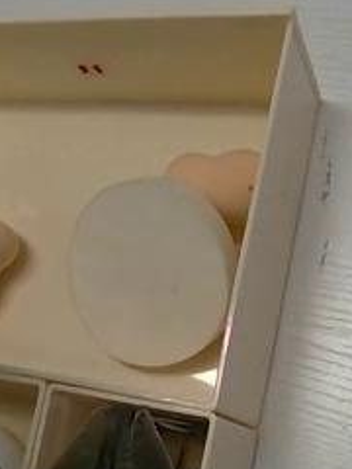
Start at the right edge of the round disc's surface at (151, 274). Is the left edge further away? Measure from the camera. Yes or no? yes
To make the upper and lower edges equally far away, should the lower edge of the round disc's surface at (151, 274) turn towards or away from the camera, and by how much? turn it towards the camera by 6°
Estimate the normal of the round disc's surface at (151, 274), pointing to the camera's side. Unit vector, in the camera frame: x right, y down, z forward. x=-0.49, y=0.04, z=-0.87
